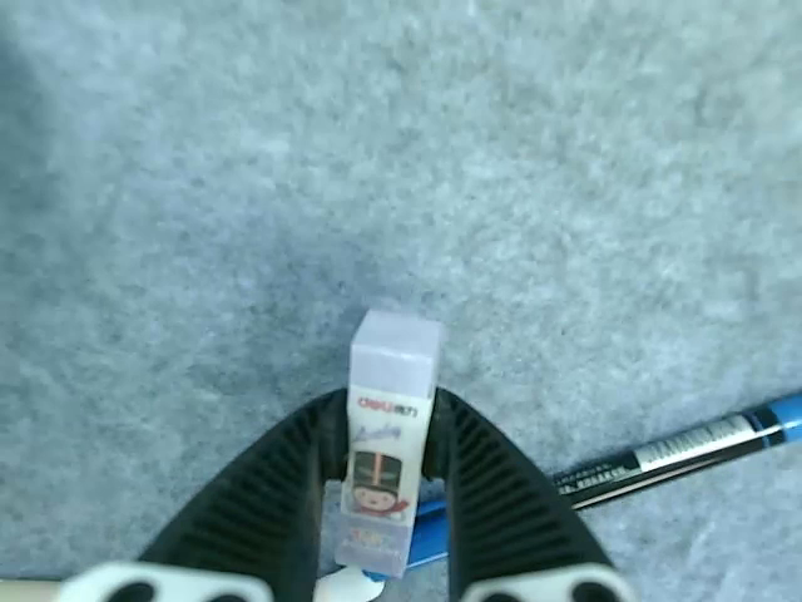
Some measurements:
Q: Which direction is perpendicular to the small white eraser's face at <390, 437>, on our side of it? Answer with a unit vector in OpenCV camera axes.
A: [-0.20, 0.40, -0.89]
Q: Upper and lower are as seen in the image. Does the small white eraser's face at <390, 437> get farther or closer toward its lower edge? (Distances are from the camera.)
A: Farther
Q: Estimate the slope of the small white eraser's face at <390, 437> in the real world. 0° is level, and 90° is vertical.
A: 9 degrees
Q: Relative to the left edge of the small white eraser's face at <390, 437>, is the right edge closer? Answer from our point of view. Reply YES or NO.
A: YES
